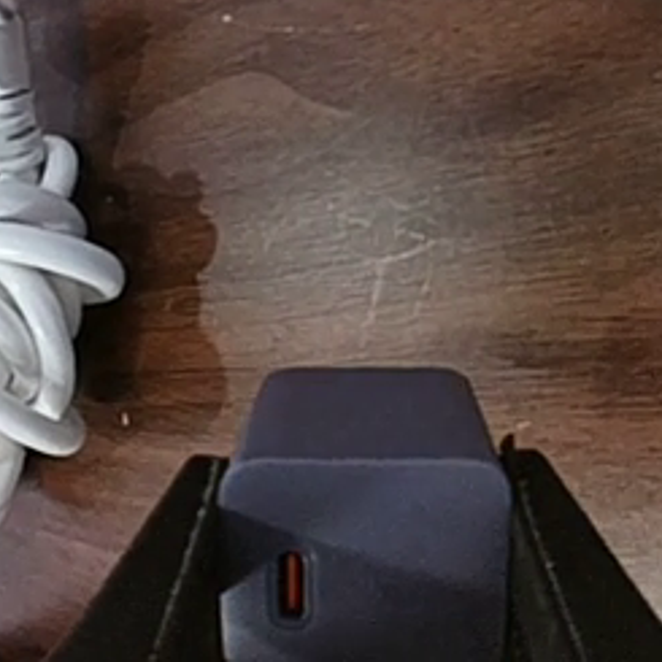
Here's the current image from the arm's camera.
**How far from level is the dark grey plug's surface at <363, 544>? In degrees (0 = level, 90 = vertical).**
35°

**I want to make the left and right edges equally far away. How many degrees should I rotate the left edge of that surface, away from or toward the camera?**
turn it toward the camera by 1°

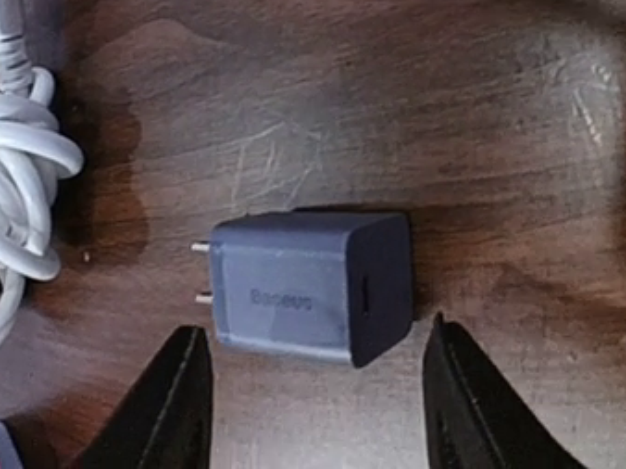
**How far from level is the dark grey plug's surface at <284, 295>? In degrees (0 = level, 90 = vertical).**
0°

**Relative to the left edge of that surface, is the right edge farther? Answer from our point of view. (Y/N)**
N

